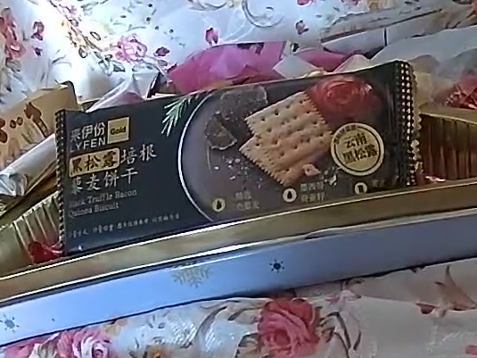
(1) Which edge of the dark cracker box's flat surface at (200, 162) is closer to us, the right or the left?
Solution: right
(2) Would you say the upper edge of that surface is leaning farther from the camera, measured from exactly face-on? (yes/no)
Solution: yes
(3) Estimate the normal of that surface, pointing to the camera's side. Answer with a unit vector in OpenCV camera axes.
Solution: [-0.24, -0.27, -0.93]
